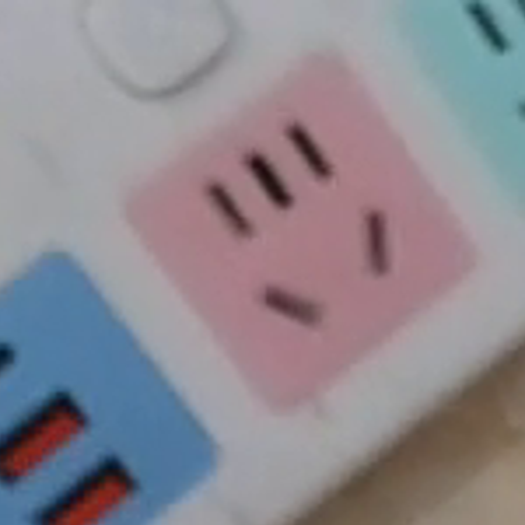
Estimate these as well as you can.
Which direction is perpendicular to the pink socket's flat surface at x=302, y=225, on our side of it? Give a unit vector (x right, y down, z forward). [0.30, 0.00, -0.95]
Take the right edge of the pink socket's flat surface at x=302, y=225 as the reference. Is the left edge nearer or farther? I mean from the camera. Nearer
